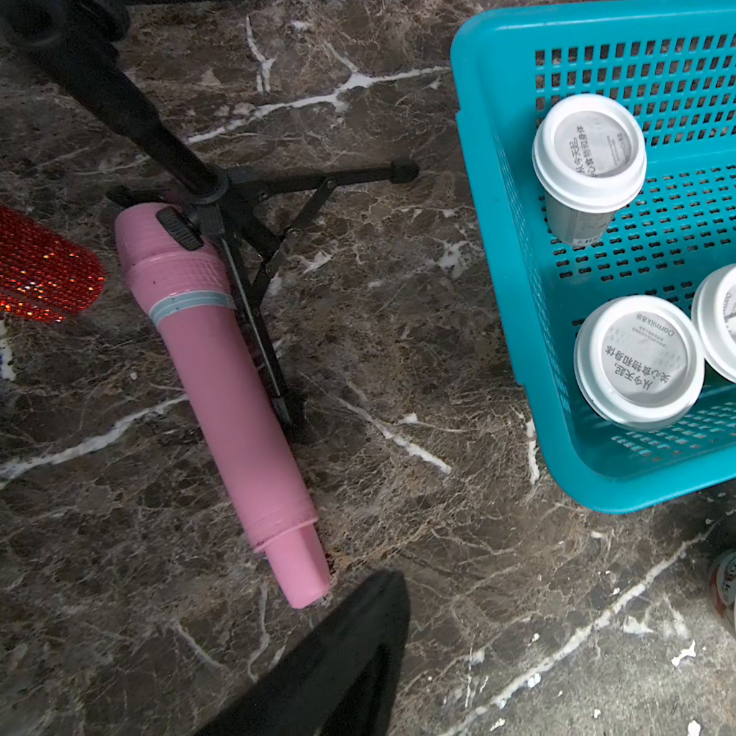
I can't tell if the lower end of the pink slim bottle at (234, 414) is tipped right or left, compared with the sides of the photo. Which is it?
Right.
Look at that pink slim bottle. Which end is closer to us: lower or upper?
The lower end.
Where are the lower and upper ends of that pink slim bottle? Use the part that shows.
(311, 603) and (148, 203)
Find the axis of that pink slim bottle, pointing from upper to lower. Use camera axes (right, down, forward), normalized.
[0.38, 0.89, -0.26]
